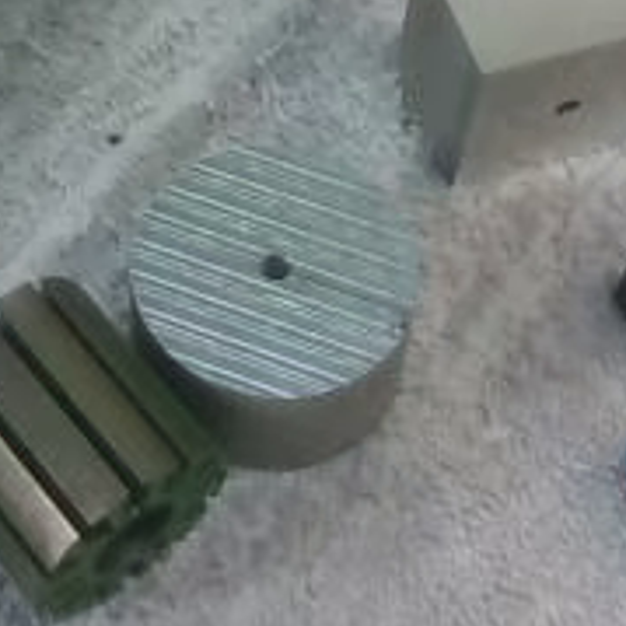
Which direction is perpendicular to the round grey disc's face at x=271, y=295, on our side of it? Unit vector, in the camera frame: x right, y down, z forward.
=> x=0.12, y=-0.48, z=-0.87
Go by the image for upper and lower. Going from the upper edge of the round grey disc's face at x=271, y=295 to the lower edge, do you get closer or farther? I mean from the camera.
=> closer
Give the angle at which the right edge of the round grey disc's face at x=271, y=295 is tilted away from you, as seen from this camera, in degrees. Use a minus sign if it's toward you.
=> 6
